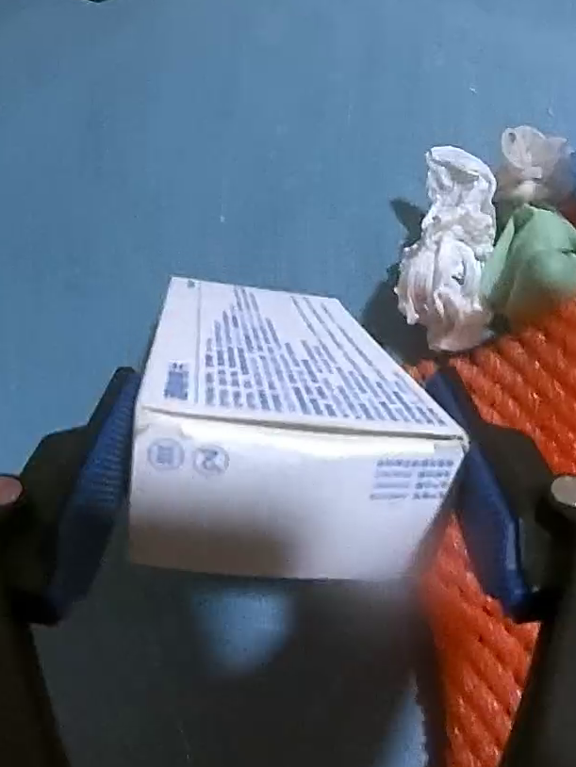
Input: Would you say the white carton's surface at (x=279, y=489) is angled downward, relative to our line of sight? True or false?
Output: true
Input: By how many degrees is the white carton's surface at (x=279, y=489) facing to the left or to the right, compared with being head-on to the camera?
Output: right by 4 deg
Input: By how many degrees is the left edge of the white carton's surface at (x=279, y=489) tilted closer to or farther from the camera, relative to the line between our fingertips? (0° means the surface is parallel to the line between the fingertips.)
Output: closer by 4 deg
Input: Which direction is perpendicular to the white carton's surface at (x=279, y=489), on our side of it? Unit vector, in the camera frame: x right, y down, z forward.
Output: (0.08, 0.37, -0.93)
